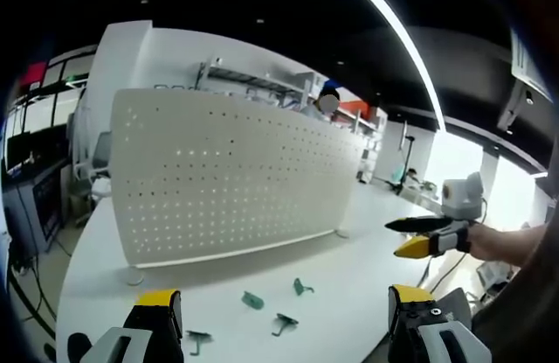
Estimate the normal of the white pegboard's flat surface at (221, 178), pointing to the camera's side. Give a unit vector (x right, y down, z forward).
x=0.55, y=0.31, z=-0.78
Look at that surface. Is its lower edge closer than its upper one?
nope
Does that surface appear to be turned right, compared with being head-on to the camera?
yep
